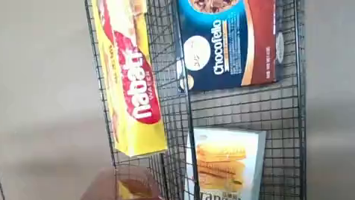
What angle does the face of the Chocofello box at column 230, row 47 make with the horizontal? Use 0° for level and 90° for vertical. 3°
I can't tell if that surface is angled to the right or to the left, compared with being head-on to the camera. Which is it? To the left
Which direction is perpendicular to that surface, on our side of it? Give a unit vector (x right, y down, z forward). x=-0.47, y=0.10, z=-0.88
